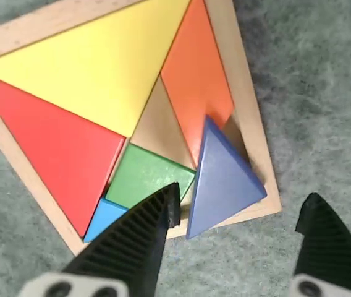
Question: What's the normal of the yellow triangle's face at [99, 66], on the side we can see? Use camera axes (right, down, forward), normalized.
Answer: (-0.17, 0.43, -0.89)

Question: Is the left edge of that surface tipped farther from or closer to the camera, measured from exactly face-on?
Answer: farther from the camera

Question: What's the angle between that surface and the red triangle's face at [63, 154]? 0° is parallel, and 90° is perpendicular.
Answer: 1°

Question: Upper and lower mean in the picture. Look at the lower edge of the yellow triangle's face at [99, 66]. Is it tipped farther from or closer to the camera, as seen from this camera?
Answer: farther from the camera

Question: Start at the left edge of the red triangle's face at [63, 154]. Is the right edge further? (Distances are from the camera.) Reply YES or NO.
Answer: NO

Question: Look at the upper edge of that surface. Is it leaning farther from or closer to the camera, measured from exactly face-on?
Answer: closer to the camera

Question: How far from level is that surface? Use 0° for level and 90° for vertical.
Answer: 1°

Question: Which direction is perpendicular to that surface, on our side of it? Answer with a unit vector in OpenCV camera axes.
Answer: (-0.17, 0.44, -0.88)

